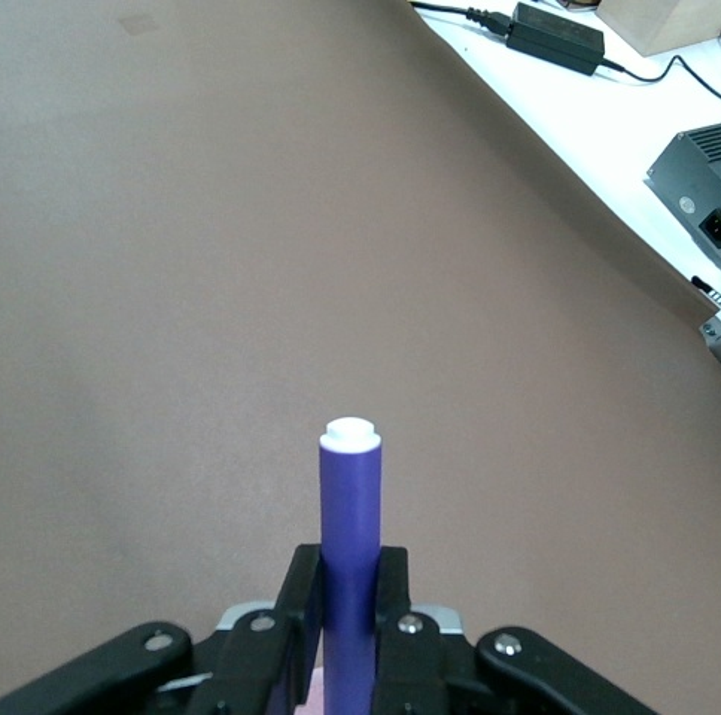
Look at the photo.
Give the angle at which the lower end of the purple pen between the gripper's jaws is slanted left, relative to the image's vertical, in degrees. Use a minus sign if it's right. 0
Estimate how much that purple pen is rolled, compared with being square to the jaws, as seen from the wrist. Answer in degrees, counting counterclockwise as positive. -2
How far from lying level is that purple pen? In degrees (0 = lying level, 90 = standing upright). 42 degrees
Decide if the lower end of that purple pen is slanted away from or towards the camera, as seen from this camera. away
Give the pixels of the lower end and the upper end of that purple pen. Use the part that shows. (x=351, y=714) and (x=351, y=417)
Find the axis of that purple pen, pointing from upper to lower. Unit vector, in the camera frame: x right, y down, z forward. x=-0.01, y=0.98, z=0.22
